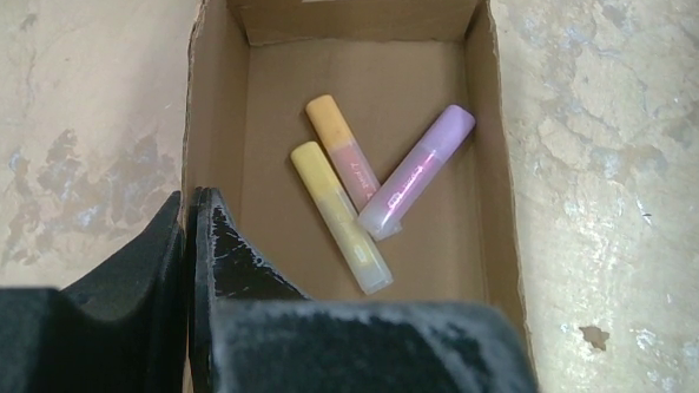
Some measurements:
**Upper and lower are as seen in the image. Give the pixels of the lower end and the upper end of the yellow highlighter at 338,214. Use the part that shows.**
379,289 and 301,145

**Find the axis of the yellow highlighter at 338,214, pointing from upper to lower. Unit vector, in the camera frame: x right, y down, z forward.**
(0.47, 0.87, -0.15)

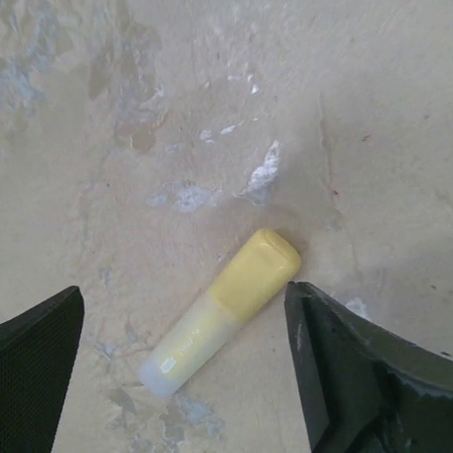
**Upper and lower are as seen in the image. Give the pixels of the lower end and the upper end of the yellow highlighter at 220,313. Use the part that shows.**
149,389 and 286,241

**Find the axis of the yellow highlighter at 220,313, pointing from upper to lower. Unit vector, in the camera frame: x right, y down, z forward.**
(-0.55, 0.69, 0.47)

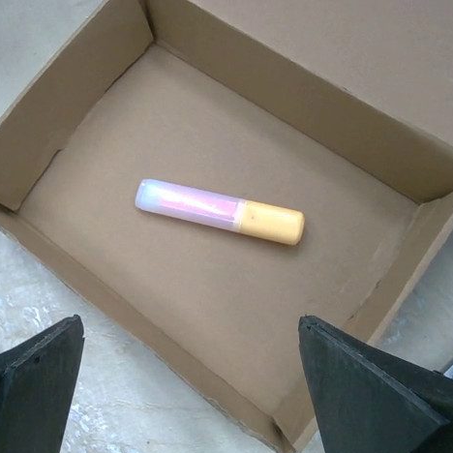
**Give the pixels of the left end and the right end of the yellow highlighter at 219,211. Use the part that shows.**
137,192 and 302,230

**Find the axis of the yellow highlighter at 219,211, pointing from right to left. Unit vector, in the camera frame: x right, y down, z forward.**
(-0.96, -0.23, 0.14)

